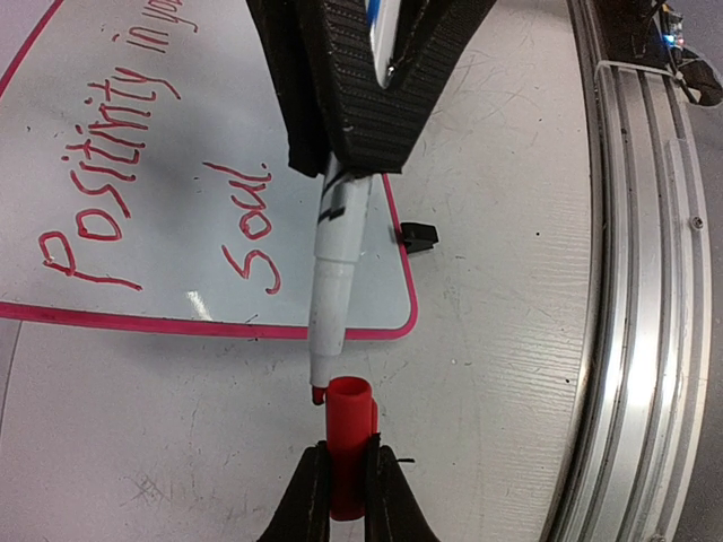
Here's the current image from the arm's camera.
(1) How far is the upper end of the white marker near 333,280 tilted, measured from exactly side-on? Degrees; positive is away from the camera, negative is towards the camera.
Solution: -16
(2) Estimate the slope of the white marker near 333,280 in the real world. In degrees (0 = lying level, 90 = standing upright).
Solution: 28 deg
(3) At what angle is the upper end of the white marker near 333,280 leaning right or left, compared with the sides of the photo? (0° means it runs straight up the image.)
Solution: 7 deg right
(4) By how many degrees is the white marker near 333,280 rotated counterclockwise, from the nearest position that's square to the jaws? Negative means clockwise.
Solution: -8
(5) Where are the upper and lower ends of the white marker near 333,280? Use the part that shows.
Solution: 350,157 and 318,403
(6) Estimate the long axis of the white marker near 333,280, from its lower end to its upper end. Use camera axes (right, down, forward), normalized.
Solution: x=0.14, y=-0.96, z=-0.22
